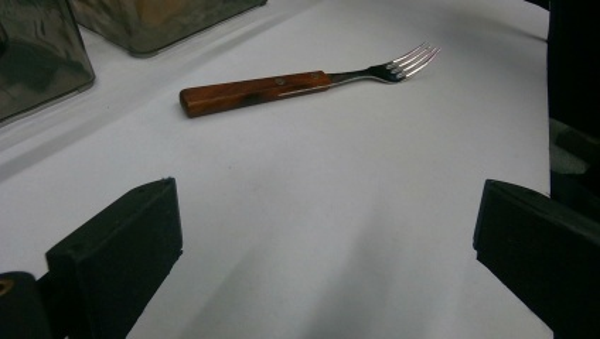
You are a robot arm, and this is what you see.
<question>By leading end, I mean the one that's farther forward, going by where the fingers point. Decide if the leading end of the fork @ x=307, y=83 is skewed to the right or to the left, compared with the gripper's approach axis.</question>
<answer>To the right.</answer>
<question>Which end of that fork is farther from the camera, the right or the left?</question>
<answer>The right end.</answer>
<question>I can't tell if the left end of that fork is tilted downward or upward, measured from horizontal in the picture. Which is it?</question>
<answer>Downward.</answer>
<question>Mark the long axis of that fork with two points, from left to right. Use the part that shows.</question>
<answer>x=180, y=103 and x=440, y=63</answer>
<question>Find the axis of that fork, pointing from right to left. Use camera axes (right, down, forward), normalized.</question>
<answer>(-0.84, 0.26, -0.48)</answer>
